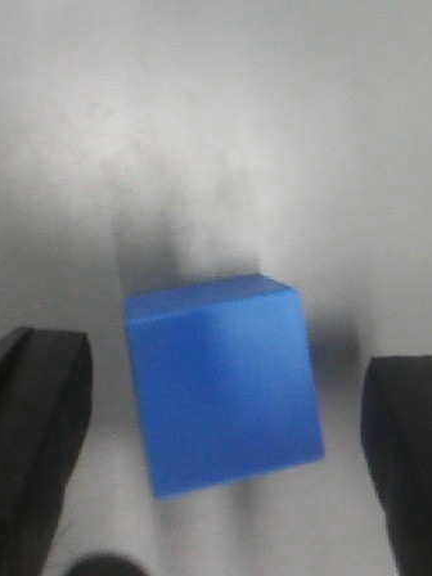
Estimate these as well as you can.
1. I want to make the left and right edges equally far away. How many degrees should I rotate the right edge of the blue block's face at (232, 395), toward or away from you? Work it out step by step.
Normal (right, down, forward): [0.19, 0.07, -0.98]
Result: Turn it 13 deg toward me
